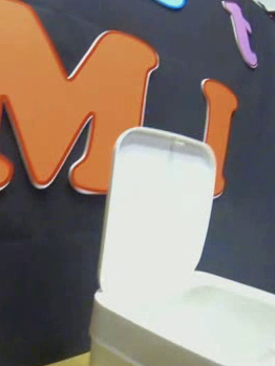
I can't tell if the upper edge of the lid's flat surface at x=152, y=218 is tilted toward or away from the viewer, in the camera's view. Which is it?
Toward

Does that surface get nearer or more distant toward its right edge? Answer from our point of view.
More distant

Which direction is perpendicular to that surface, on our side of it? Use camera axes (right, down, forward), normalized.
[0.75, 0.12, -0.65]

